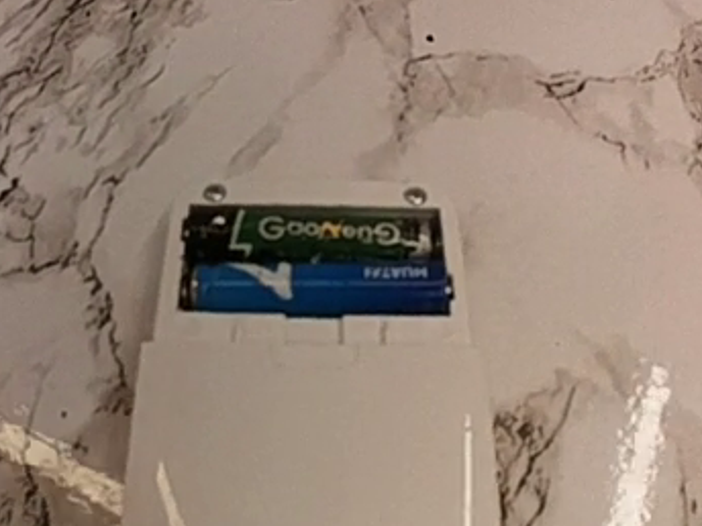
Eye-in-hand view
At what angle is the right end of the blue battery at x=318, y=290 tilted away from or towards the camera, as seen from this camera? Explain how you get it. Ends: right x=452, y=290; left x=184, y=290
Axis, left to right (right, down, forward): (1.00, 0.00, 0.08)
Result: 2° away
